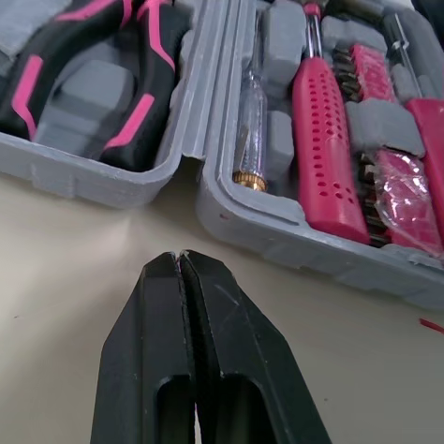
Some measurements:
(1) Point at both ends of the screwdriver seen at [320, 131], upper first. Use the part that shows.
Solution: [307, 3] and [332, 246]
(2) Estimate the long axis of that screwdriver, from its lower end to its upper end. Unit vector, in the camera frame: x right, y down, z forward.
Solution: (0.09, -0.80, 0.60)
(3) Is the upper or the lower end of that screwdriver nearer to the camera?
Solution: Lower.
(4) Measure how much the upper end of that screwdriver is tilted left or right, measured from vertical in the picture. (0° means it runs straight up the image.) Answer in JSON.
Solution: {"direction": "left", "degrees": 6}
